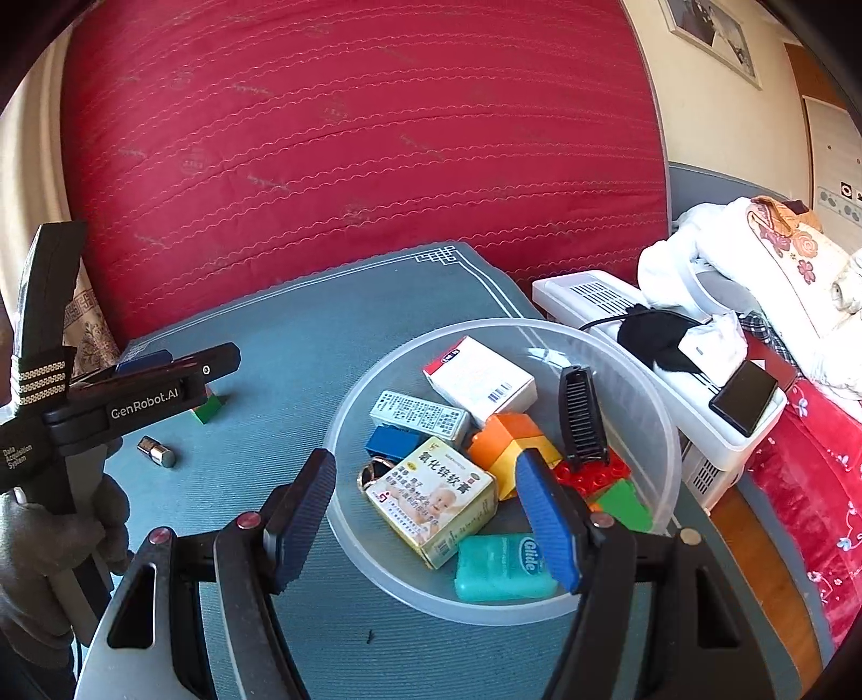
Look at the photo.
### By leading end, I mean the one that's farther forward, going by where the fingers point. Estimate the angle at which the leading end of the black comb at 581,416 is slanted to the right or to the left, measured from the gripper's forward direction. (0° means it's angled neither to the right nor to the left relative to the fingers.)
to the right by 18 degrees

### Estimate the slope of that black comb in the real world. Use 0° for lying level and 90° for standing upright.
9 degrees

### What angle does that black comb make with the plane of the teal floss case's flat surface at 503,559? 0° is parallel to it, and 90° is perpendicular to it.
12 degrees

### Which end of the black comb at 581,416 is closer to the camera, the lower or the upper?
the lower end

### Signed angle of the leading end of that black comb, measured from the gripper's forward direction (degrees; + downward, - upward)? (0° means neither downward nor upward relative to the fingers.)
-17

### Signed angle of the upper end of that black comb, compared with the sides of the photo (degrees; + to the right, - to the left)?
-7

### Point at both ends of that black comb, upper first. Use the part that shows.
573,365 and 586,468

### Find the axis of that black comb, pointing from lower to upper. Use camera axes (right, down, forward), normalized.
[0.28, -0.45, 0.85]

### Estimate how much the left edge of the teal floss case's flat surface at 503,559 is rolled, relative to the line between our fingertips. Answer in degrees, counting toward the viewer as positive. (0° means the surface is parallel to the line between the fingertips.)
-7

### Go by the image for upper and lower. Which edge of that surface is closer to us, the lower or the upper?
the lower edge

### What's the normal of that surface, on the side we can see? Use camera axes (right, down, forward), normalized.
[-0.12, -0.96, -0.24]

